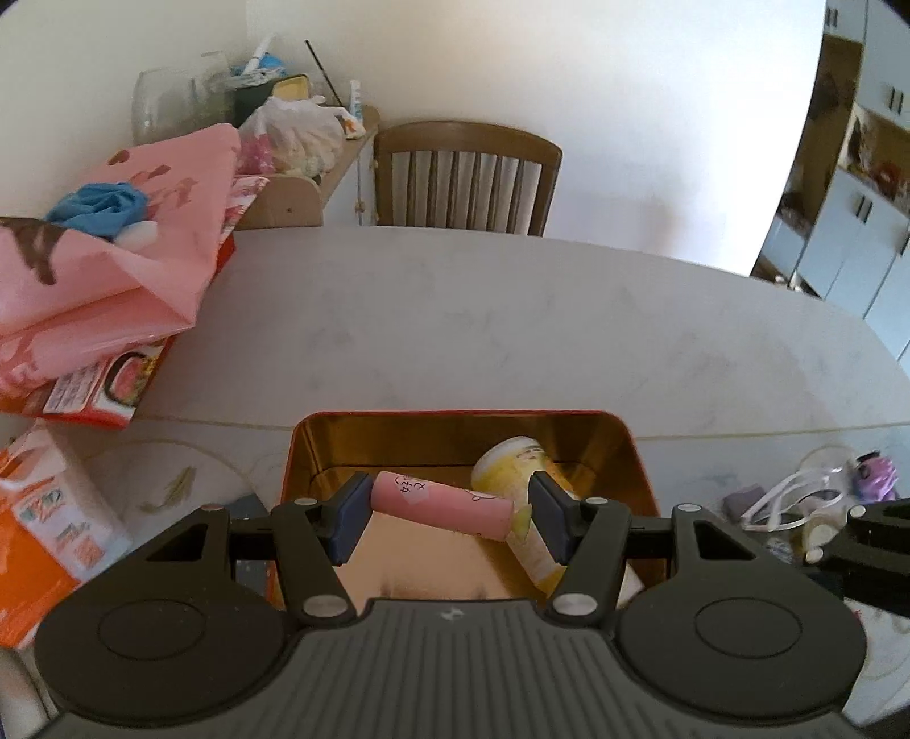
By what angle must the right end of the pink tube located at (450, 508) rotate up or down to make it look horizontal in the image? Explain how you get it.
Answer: Ends: right (528, 526); left (372, 487)
Result: turn it 14° up
